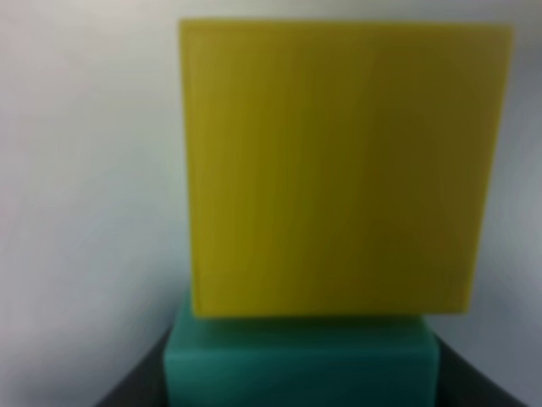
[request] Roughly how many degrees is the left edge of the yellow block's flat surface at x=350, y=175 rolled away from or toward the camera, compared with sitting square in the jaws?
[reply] 1 degree toward
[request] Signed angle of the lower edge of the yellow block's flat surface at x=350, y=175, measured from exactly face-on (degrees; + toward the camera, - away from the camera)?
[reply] -20
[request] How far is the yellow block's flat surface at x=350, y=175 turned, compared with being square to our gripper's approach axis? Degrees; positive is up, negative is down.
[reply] 0
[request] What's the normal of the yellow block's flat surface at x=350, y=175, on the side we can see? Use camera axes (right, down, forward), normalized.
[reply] [0.05, 0.39, -0.92]
